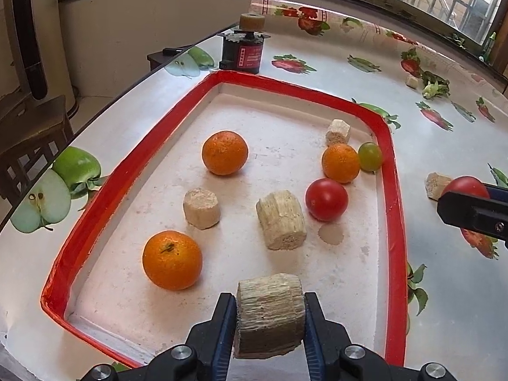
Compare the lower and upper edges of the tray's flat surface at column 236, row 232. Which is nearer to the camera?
lower
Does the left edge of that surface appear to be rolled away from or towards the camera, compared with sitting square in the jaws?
towards
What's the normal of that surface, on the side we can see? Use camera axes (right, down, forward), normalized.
(0.12, -0.67, -0.73)
